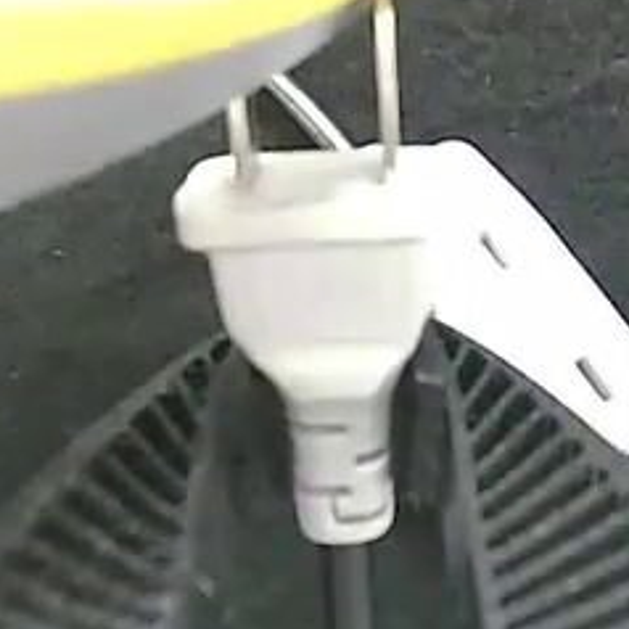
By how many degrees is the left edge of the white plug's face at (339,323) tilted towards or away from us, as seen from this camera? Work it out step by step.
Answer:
Normal (right, down, forward): [-0.03, 0.47, -0.88]
Result: away by 1°
